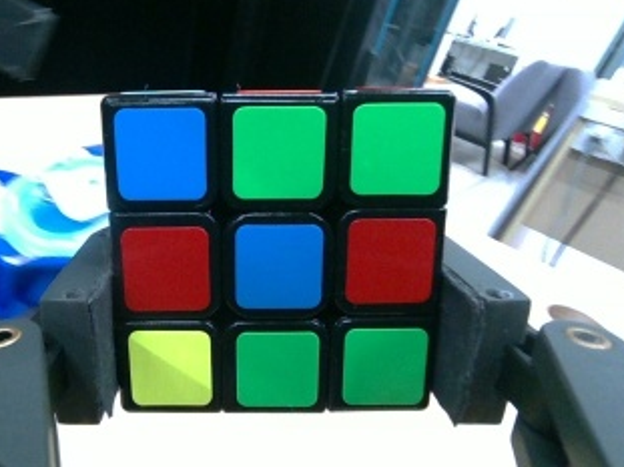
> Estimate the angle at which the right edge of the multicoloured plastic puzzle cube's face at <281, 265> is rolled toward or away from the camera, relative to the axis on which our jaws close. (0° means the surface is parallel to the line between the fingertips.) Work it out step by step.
Normal (right, down, forward): [0.19, 0.22, -0.96]
Line between the fingertips: [0.98, 0.00, 0.20]
Result: 0°.
